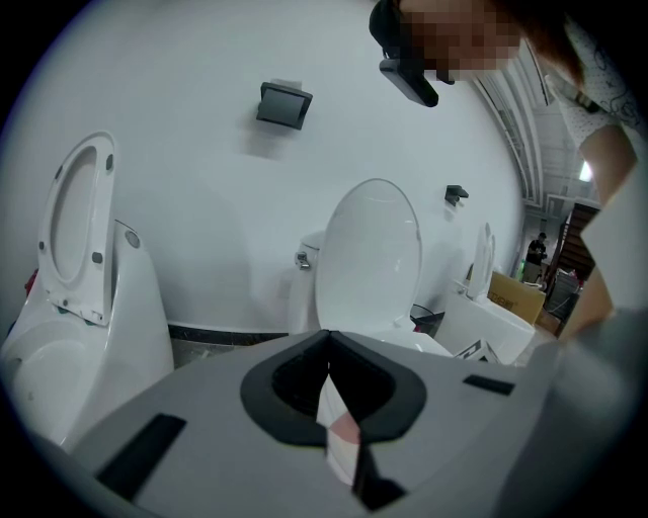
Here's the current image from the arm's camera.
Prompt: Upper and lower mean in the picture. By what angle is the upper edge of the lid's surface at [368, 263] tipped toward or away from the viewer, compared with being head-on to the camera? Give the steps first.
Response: Normal (right, down, forward): (0.34, 0.12, -0.93)
Result: 10 degrees toward

